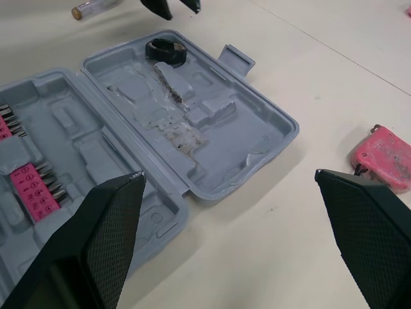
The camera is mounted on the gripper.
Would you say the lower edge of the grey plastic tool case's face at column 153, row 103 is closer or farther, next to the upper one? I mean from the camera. closer
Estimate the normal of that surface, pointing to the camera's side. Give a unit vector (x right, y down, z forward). (0.09, -0.59, -0.80)
